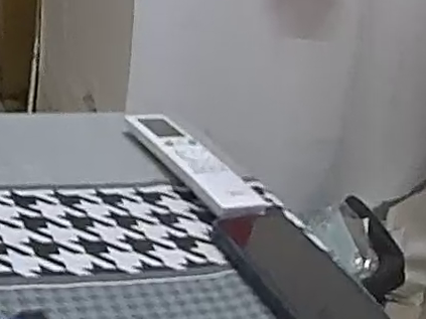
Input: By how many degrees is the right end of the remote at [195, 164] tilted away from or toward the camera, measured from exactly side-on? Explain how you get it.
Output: Ends: right [258, 221]; left [130, 110]
Axis, left to right (right, down, forward): (0.56, 0.41, -0.72)
Result: toward by 48°
